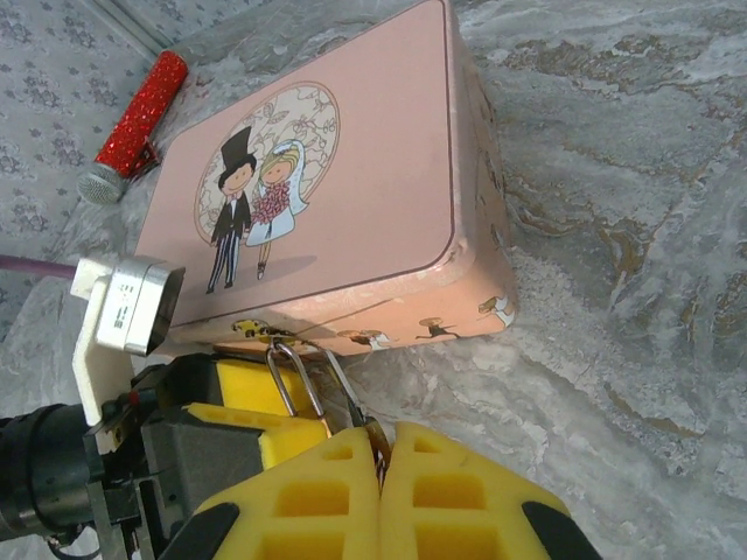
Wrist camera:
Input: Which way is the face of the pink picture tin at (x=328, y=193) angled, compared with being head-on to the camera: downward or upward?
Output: Up.
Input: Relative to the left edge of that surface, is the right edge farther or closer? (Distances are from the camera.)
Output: Closer.
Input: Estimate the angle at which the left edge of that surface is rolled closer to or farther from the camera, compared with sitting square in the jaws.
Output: Farther by 32°.
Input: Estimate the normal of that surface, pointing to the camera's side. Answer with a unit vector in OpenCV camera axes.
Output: x=-0.55, y=-0.37, z=-0.75
